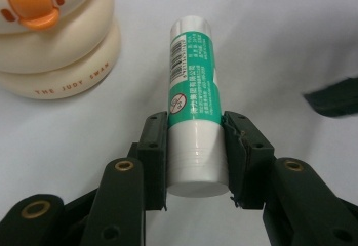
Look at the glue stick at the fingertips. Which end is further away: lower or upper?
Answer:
upper
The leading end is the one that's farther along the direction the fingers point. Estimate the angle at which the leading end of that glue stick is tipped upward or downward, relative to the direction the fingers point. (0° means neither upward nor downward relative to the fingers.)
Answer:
45 degrees up
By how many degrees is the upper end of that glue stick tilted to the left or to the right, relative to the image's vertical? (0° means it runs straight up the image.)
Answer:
2 degrees left
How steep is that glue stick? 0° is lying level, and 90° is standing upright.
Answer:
5 degrees
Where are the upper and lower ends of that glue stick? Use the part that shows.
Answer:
(191,16) and (196,197)
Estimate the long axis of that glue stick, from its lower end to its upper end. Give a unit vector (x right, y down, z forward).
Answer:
x=0.01, y=-0.89, z=0.46
